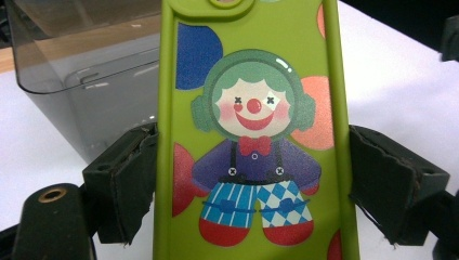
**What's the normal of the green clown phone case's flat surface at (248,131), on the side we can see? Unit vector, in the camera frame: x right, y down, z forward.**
(0.02, -0.15, -0.99)

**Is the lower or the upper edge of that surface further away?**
upper

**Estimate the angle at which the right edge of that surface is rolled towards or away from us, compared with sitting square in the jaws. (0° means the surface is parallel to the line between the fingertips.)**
1 degree away

